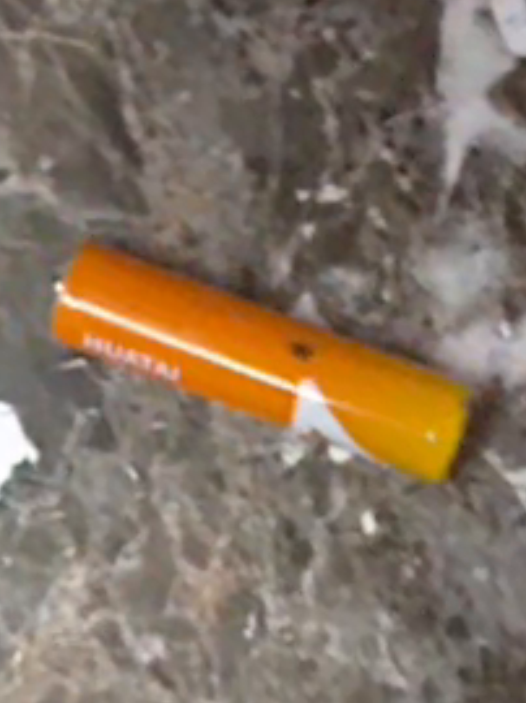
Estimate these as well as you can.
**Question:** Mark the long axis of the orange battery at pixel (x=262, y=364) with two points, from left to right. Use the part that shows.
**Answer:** (x=59, y=287) and (x=463, y=440)

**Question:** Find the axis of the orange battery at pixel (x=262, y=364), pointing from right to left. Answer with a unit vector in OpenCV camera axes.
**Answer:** [-0.93, -0.33, 0.16]

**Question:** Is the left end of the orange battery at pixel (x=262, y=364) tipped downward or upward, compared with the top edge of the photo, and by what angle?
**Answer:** 21° up.

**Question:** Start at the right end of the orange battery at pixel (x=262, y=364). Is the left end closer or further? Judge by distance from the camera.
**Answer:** Further.

